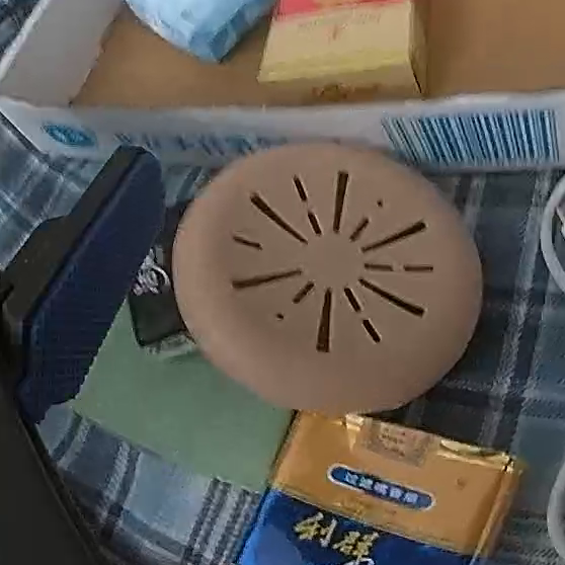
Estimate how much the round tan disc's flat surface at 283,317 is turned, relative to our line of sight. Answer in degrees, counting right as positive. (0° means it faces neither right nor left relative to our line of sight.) 2
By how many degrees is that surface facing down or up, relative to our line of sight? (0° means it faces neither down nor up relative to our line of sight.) Up by 19°.
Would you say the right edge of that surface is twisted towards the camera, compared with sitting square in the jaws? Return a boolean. False
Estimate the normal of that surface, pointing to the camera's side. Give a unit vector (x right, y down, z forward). (0.04, -0.39, -0.92)
